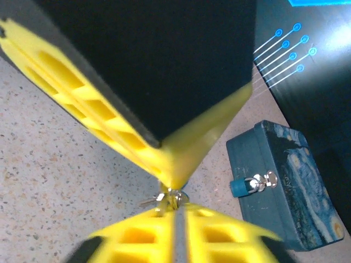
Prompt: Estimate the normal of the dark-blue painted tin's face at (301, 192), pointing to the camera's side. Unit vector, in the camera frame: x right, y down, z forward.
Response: (0.56, -0.42, -0.72)

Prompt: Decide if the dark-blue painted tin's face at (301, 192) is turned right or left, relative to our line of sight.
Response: Right

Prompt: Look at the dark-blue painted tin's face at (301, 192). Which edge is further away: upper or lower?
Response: Upper

